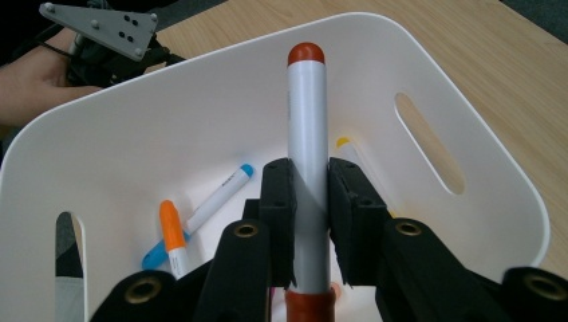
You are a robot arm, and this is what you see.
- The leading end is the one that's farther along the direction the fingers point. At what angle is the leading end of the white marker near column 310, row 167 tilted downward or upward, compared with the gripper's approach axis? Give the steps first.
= Ends: upper column 306, row 43; lower column 313, row 293
Axis, lower to upper (right, down, forward): [-0.02, -0.99, 0.13]
Fingers: [-0.01, -0.29, 0.96]
Result: up by 65°
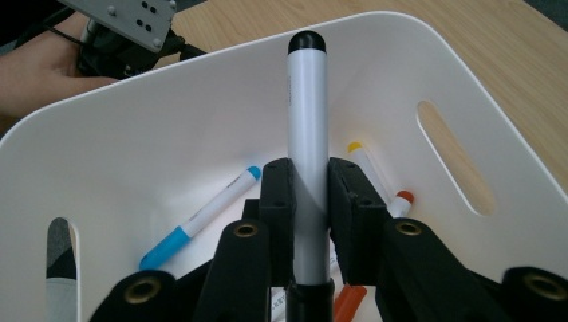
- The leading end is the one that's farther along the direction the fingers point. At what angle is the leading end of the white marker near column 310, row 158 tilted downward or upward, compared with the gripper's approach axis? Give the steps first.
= Ends: upper column 307, row 31; lower column 313, row 285
Axis, lower to upper (right, down, forward): [-0.02, -1.00, 0.02]
Fingers: [-0.01, -0.29, 0.96]
Result: up by 72°
